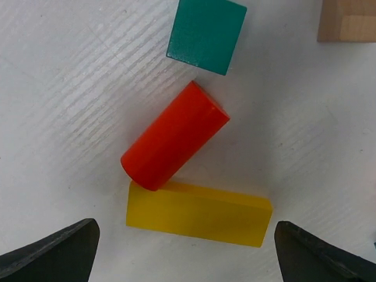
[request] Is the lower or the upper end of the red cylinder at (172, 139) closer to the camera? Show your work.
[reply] Ends: upper (211, 96); lower (135, 181)
Axis, lower to upper (right, down, forward): (0.66, -0.72, -0.22)
Result: Upper.
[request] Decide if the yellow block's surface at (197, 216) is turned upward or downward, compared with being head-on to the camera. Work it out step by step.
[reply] Normal (right, down, forward): (-0.02, 0.25, -0.97)
Result: Down.
